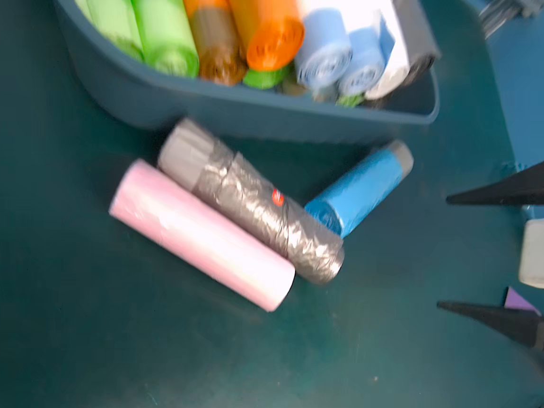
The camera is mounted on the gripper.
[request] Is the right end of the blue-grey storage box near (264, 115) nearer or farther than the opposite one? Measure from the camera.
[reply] Farther
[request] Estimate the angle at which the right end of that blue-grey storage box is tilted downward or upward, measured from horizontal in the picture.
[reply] Downward by 7°
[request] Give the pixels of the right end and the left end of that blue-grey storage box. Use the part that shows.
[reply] (430, 137) and (70, 91)
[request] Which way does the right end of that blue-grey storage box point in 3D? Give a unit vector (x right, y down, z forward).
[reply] x=0.81, y=-0.07, z=0.59
